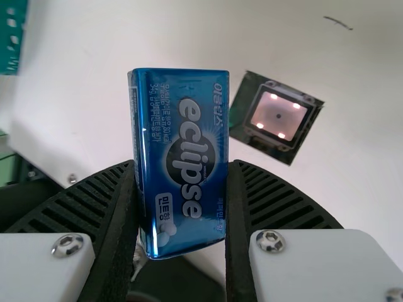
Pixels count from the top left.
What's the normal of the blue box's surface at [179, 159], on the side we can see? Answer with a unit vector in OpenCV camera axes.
x=0.34, y=0.14, z=-0.93
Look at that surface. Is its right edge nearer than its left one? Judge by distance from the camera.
no
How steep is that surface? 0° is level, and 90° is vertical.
45°
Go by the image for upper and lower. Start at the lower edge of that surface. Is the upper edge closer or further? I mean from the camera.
closer
